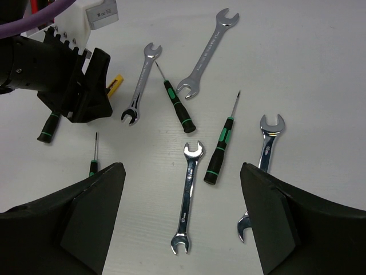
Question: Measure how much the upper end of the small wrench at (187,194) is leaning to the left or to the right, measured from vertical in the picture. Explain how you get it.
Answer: Ends: upper (195,140); lower (178,255)
Result: 8 degrees right

